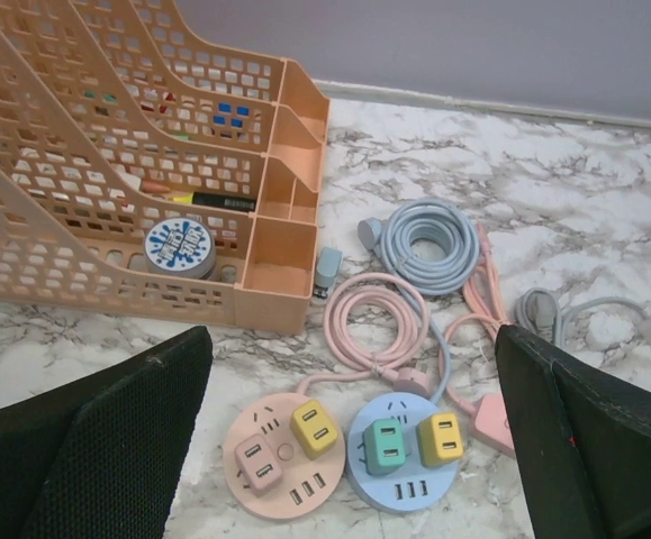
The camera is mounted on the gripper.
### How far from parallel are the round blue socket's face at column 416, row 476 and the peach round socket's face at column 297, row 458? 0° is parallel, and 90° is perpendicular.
0°

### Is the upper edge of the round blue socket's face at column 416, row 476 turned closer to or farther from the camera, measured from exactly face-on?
Farther from the camera

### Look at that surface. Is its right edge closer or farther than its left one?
Farther

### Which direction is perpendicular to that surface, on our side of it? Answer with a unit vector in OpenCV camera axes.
[0.13, -0.50, -0.86]

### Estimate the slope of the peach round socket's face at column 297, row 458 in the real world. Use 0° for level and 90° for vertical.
0°

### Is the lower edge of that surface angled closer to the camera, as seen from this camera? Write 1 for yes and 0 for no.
1

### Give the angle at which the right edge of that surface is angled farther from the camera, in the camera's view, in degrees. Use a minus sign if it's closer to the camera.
5

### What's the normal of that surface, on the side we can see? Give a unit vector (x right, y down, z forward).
[0.14, -0.50, -0.86]

